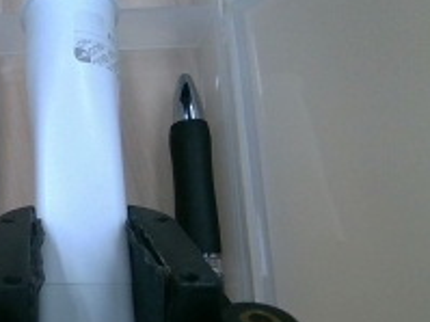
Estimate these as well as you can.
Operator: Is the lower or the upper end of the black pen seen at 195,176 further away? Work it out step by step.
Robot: Ends: upper 180,75; lower 209,276
Axis, lower to upper (right, down, forward): (-0.15, -0.94, 0.31)
Result: The upper end.
